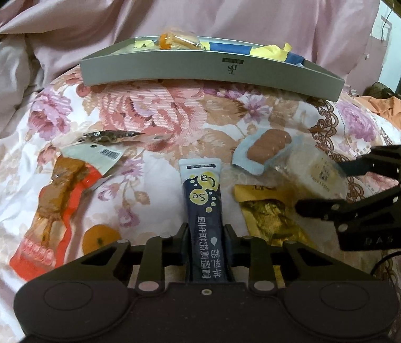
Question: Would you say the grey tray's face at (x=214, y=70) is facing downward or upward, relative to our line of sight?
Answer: down

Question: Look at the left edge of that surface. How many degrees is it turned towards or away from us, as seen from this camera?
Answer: towards by 5°

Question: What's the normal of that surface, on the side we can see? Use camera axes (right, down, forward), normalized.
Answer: [0.03, 0.77, -0.63]

